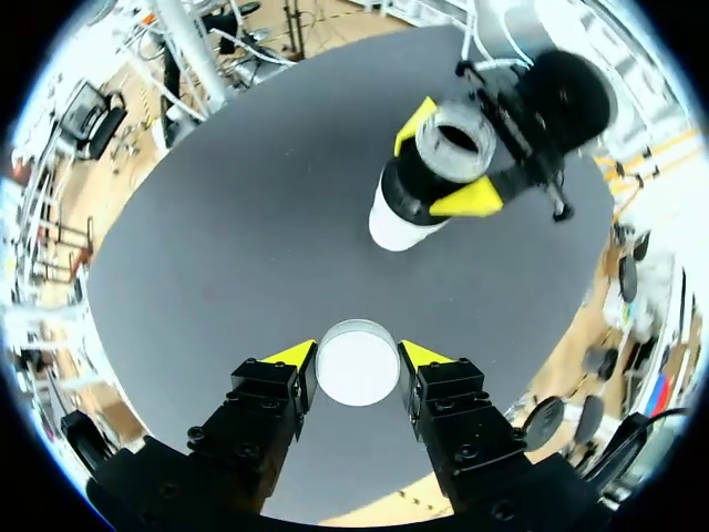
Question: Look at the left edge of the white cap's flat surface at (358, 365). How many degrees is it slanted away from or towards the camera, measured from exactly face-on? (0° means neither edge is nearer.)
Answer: 1° away

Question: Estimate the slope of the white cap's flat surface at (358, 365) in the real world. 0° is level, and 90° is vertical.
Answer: 4°

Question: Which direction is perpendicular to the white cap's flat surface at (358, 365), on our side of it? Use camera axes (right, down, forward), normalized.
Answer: x=-0.04, y=-0.15, z=-0.99

